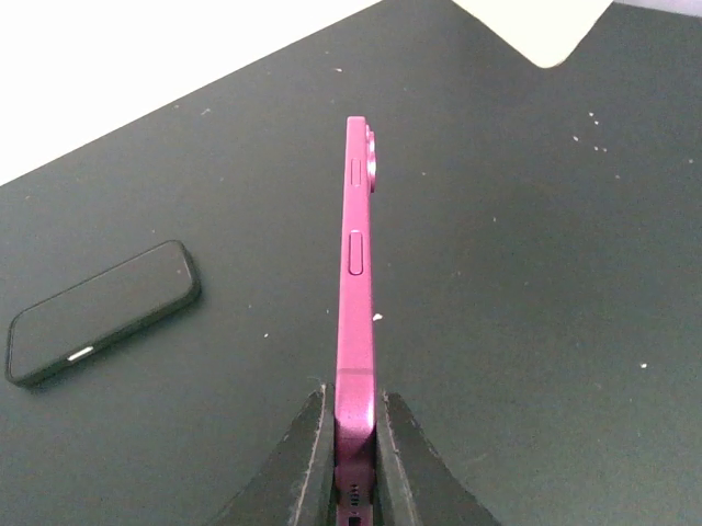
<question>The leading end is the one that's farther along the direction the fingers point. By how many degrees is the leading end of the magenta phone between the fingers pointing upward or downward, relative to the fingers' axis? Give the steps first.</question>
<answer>Ends: upper (x=359, y=116); lower (x=352, y=525)
Axis, lower to upper (right, down, forward): (0.02, -0.68, 0.73)
Fingers: (0.02, -0.43, 0.90)
Result: up by 18 degrees</answer>
